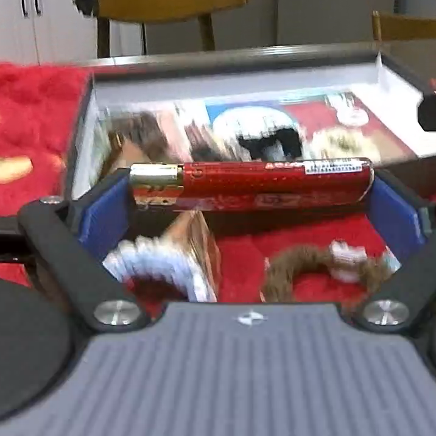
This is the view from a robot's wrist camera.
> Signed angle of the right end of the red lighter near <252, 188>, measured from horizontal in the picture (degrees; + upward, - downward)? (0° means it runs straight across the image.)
1
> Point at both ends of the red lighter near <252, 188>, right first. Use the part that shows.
<375, 183> and <130, 187>
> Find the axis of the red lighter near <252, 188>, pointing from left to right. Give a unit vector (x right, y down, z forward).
(1.00, -0.01, 0.02)
